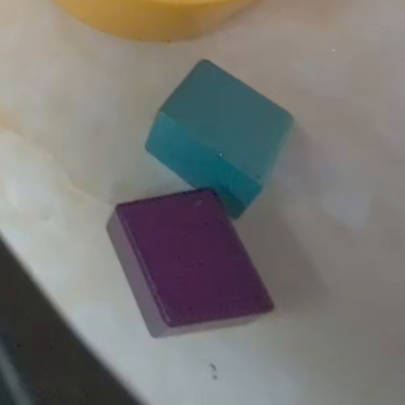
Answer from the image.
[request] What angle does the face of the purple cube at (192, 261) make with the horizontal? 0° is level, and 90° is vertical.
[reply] 2 degrees
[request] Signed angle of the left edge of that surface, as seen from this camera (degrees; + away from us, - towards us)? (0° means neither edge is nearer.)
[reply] -12
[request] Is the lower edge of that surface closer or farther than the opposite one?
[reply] closer
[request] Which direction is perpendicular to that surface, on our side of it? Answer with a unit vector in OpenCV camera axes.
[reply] (0.21, -0.21, -0.95)
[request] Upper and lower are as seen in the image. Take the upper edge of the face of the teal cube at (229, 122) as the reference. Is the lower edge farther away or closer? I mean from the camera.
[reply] closer
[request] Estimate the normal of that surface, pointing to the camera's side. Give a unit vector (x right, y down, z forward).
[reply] (0.51, -0.71, -0.49)
